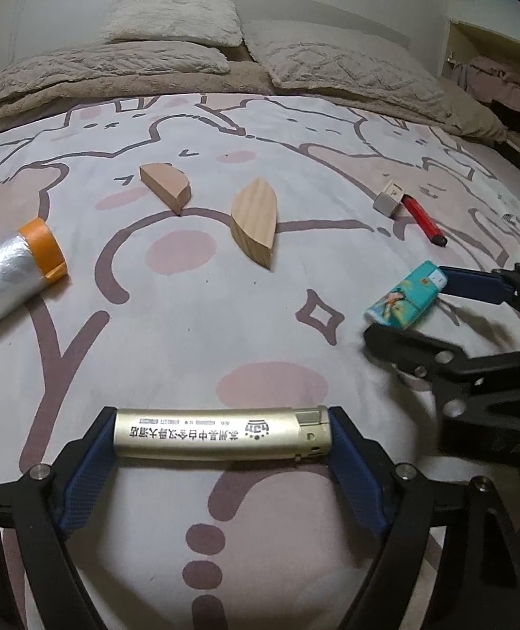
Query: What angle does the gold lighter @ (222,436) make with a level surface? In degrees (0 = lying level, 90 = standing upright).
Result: 2 degrees
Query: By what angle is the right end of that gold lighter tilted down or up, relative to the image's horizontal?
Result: 1 degree up
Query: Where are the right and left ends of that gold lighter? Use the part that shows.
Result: (330,430) and (113,433)
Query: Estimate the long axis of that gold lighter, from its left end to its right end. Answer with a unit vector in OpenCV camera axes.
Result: [0.99, -0.02, 0.11]
